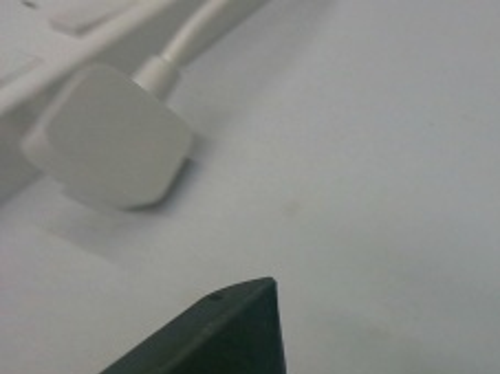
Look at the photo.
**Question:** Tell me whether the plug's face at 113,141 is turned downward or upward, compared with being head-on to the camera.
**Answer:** upward

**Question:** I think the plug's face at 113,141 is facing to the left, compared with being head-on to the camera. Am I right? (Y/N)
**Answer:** N

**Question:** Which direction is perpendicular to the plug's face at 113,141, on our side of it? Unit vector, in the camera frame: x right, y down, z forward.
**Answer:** x=0.59, y=-0.13, z=-0.80

